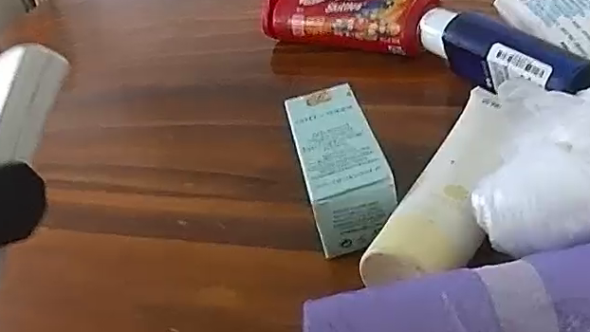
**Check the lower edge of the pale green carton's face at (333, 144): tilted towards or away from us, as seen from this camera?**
towards us

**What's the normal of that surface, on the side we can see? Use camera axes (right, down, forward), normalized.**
x=-0.27, y=-0.78, z=-0.56

